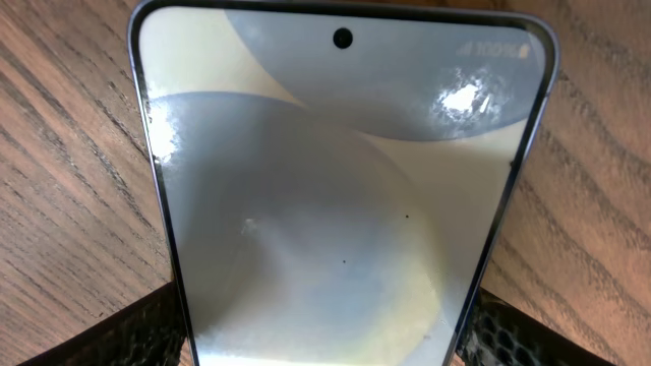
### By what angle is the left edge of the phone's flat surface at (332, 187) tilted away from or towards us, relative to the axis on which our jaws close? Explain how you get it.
Normal (right, down, forward): [-0.02, 0.42, -0.91]
Line between the fingertips: [1.00, 0.01, 0.00]
Result: 1° away from us

